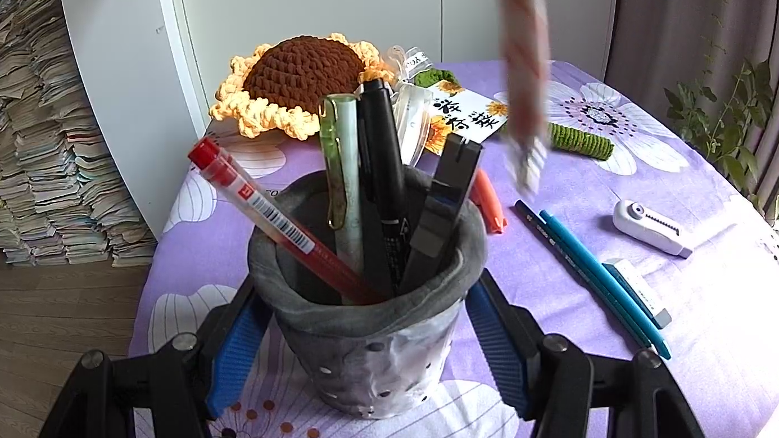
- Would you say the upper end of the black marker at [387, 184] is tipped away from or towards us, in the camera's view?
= towards
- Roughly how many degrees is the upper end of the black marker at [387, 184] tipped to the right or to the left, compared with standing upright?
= 8 degrees left
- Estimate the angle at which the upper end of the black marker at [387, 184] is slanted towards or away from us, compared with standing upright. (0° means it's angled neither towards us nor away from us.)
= 25 degrees away
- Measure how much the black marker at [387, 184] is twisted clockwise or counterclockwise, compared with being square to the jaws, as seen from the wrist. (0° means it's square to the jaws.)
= 10 degrees CCW
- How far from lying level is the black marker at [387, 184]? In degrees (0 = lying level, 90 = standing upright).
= 64 degrees
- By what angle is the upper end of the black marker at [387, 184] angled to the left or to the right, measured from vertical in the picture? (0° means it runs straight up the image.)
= 9 degrees left
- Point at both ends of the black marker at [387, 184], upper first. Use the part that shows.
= [370, 80] and [403, 289]
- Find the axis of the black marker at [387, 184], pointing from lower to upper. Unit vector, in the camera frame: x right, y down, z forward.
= [-0.15, -0.94, -0.32]
